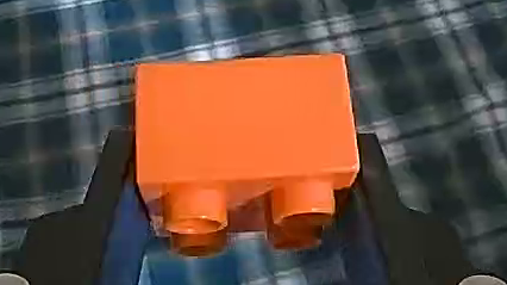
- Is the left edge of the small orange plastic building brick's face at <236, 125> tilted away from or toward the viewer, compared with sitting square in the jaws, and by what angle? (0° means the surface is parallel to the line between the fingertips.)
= 1 degree away
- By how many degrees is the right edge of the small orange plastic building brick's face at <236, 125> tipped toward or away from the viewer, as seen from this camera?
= 0 degrees
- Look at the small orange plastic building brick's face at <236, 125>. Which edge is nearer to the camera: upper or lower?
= lower
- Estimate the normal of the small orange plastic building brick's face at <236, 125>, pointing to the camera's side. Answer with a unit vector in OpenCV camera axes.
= x=0.02, y=-0.33, z=-0.94
